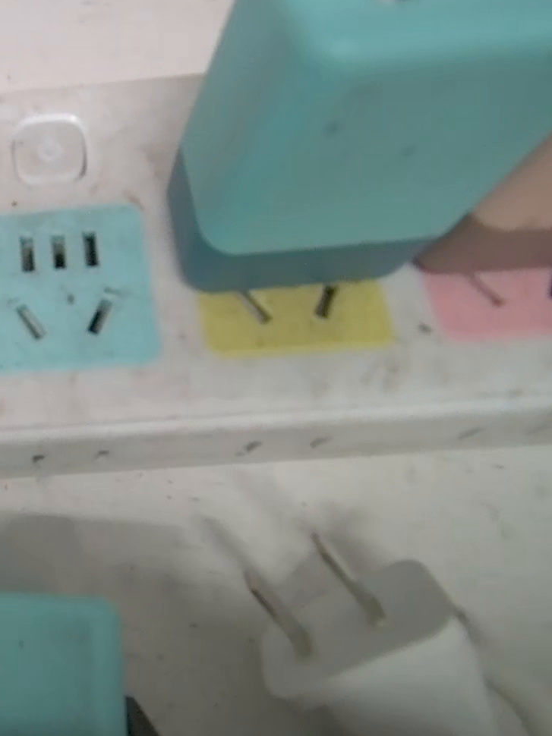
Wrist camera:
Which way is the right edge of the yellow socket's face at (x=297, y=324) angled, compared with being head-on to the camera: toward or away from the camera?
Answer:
Away
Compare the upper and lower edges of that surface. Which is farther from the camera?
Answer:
Upper
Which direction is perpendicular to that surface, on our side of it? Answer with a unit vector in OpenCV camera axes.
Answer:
x=0.39, y=-0.39, z=-0.83
